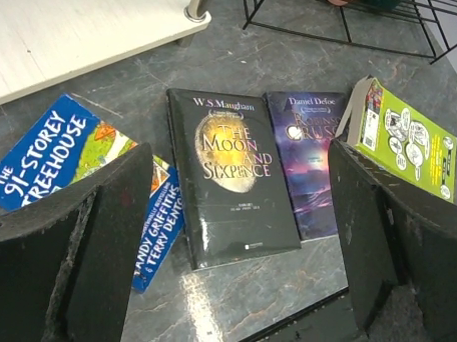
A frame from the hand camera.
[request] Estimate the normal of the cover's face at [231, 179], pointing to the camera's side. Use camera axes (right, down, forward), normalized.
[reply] x=0.51, y=-0.32, z=-0.80
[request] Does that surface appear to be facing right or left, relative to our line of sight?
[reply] Right.
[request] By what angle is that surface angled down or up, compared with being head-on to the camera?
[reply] Up by 21 deg.
